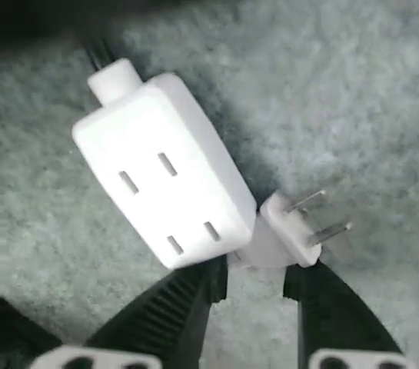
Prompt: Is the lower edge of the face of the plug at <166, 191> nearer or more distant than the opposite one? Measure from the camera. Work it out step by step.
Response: Normal (right, down, forward): x=-0.13, y=0.51, z=-0.85
Result: more distant

